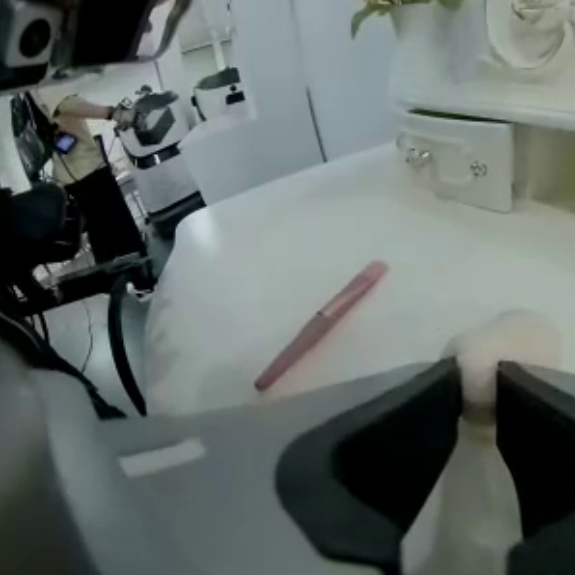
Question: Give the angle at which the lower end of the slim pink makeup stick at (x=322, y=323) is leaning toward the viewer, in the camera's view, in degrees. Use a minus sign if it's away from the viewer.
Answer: 21

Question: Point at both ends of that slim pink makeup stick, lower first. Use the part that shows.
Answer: (x=257, y=390) and (x=384, y=262)

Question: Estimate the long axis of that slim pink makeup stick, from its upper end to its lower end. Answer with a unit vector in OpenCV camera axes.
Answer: [-0.73, 0.60, -0.32]

